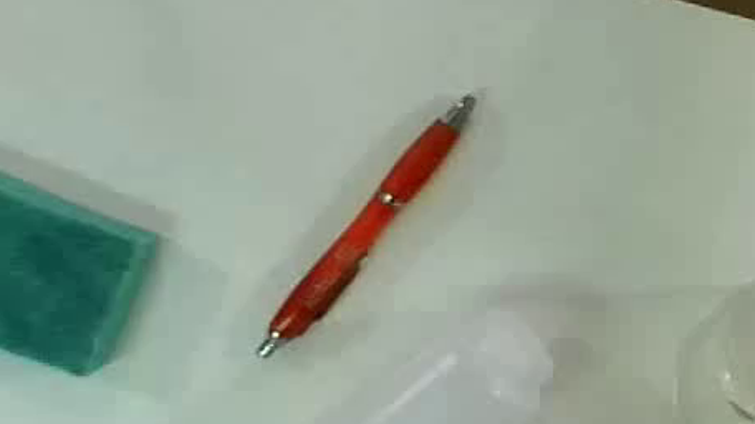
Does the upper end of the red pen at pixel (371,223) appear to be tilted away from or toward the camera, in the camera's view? Toward the camera.
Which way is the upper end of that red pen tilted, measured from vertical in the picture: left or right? Right.
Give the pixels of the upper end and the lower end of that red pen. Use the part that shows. (473,94) and (263,359)
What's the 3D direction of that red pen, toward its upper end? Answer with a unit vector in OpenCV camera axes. (0.57, -0.79, -0.23)
